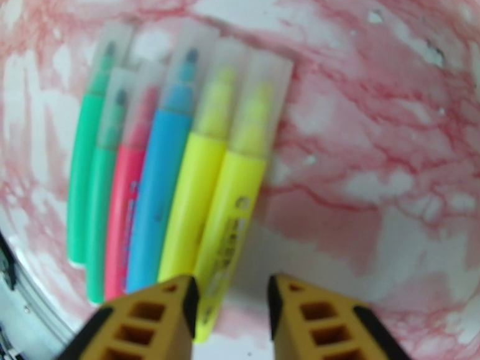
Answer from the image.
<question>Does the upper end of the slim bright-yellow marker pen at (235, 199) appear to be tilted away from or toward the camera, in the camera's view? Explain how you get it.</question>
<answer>Ends: upper (273, 52); lower (196, 342)
Axis, lower to upper (right, down, forward): x=0.25, y=-0.96, z=-0.15
Result: Toward the camera.</answer>
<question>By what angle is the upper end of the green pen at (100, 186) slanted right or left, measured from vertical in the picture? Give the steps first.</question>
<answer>Ends: upper (126, 69); lower (95, 303)
Result: 7° right.</answer>
